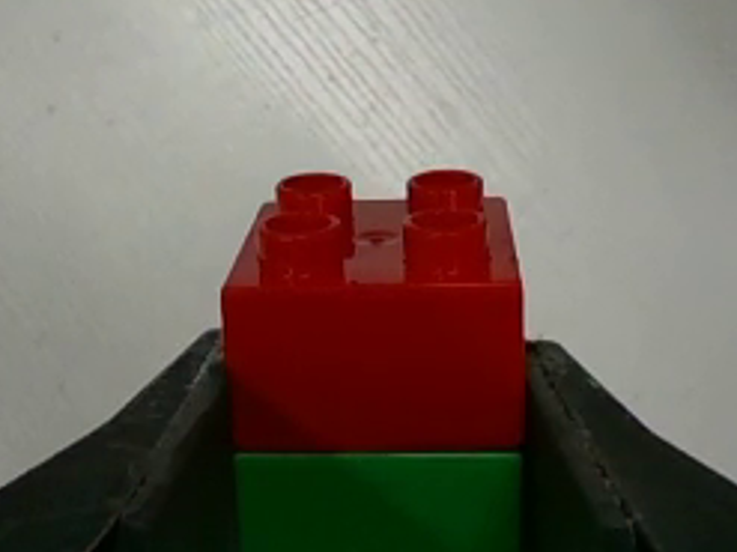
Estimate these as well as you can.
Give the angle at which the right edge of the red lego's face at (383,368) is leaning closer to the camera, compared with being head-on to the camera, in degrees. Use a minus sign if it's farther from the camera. 3
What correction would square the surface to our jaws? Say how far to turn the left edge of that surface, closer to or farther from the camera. Turn it closer to the camera by 2 deg
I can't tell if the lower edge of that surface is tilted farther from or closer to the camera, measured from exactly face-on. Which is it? Farther
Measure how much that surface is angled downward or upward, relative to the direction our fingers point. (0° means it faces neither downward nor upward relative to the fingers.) Up by 33 deg
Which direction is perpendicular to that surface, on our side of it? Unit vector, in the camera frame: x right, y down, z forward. x=-0.06, y=0.33, z=-0.94
